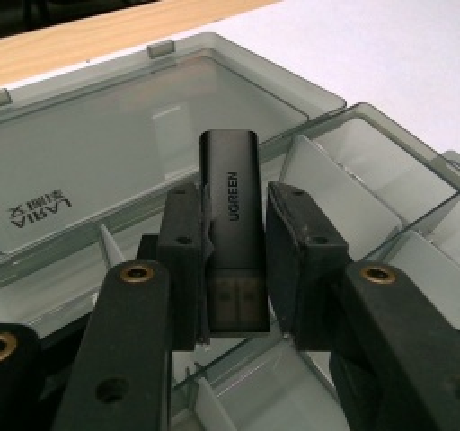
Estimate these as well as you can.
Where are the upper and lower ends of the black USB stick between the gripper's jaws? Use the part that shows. (232, 130) and (239, 335)
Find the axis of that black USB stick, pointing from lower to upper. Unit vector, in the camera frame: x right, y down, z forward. x=-0.03, y=-0.95, z=0.32
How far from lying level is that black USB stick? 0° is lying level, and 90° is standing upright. 18°
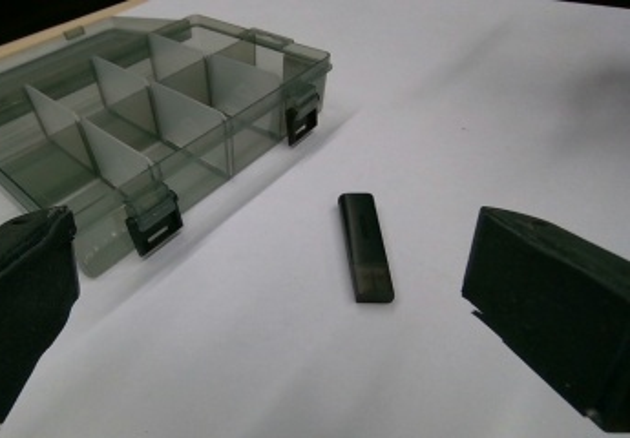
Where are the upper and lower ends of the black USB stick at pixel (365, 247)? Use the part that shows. (354, 192) and (376, 303)
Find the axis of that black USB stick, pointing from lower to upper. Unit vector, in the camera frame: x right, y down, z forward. x=-0.07, y=-0.75, z=0.66
